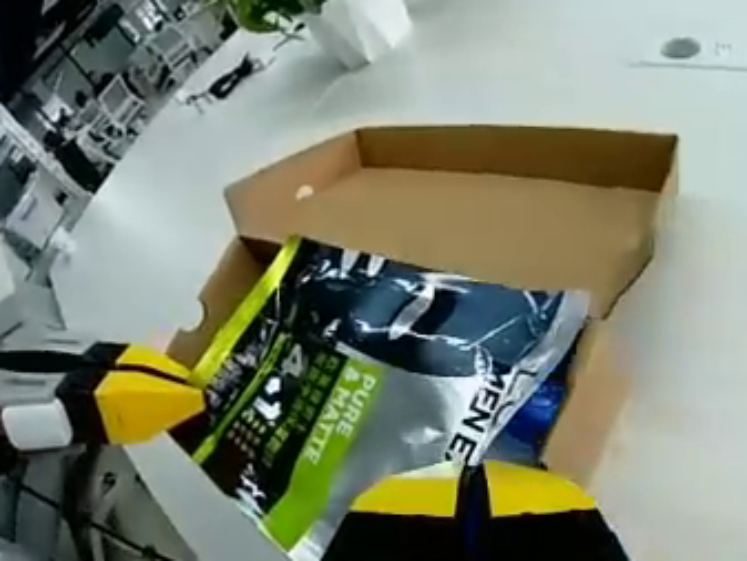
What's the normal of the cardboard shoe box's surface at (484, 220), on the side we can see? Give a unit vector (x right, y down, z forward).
[-0.24, -0.85, -0.47]
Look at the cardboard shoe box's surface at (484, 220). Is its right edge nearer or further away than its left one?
nearer
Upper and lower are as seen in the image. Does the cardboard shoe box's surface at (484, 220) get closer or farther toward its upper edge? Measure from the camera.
farther
